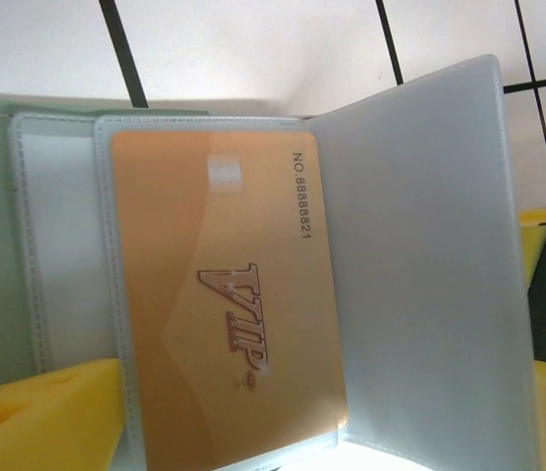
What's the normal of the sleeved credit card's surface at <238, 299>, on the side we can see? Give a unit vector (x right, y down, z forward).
(0.36, -0.08, -0.93)
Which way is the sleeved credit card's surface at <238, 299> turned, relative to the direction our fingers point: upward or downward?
up
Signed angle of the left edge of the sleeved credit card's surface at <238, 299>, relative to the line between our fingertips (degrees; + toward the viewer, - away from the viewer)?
27
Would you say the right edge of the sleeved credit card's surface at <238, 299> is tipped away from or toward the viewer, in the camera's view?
away
